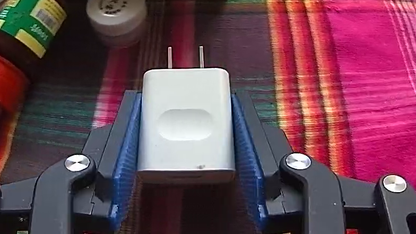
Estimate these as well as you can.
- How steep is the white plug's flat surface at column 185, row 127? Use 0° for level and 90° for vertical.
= 1°
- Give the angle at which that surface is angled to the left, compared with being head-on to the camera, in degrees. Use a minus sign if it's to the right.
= 3
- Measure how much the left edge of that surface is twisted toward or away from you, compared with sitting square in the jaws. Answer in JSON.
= {"direction": "away", "degrees": 4}
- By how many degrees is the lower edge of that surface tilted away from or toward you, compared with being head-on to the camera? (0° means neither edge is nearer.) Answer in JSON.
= {"direction": "toward", "degrees": 19}
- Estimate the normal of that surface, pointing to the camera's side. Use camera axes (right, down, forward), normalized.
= x=0.00, y=-0.35, z=-0.94
